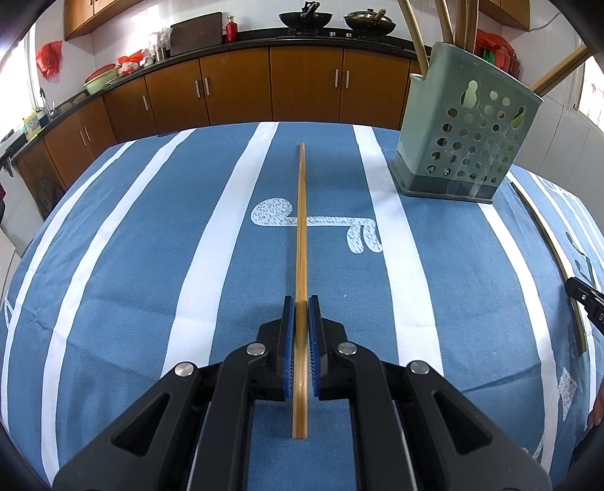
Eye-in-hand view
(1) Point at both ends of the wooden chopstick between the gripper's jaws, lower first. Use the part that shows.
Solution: (300, 439) and (302, 142)
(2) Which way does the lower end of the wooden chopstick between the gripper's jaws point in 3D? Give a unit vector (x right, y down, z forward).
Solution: x=0.00, y=0.76, z=-0.65
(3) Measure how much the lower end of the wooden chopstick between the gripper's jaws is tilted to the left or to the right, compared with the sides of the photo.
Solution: 0 deg
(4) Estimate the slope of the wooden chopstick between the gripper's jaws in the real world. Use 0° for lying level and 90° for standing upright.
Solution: 2 deg
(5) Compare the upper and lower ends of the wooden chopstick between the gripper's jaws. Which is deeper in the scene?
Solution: Upper
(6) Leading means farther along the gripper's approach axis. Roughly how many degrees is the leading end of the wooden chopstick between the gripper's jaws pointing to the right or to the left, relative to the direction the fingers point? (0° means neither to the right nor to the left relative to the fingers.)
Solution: 1 deg right
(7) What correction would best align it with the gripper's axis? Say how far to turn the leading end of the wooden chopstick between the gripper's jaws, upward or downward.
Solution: Turn it 34 deg down
